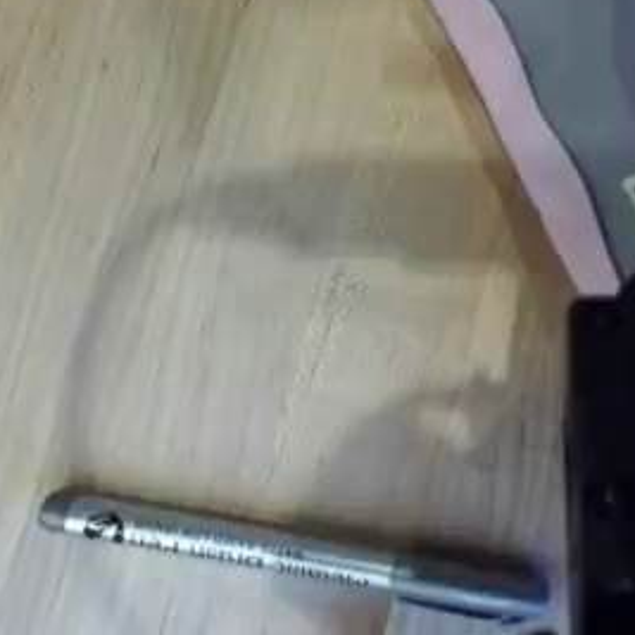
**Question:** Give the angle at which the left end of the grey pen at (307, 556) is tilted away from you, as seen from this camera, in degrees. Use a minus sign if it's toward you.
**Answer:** 9

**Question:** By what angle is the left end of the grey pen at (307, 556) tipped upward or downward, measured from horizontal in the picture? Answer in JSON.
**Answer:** {"direction": "up", "degrees": 11}

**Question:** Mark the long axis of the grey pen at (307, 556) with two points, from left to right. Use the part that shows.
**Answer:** (43, 504) and (546, 603)

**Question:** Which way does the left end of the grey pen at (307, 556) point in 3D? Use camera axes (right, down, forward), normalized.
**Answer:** x=-0.96, y=-0.22, z=0.20

